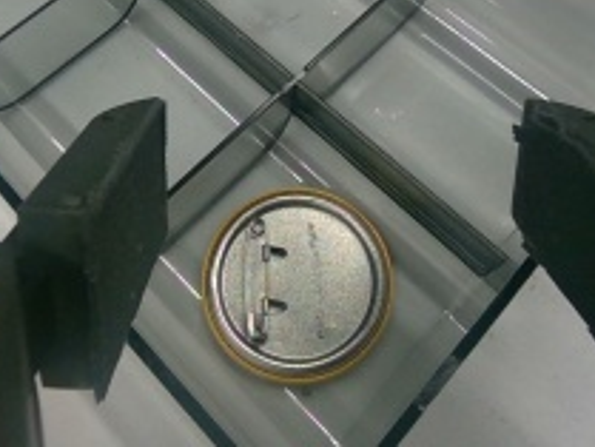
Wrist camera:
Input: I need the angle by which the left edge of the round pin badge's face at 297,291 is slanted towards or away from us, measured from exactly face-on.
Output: 0°
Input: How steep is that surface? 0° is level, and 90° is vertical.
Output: 2°
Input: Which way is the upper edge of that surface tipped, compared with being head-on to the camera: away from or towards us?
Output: Away from us
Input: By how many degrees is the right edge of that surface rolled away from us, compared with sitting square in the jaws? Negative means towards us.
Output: -1
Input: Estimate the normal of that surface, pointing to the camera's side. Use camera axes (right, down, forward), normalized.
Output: (0.01, -0.31, -0.95)
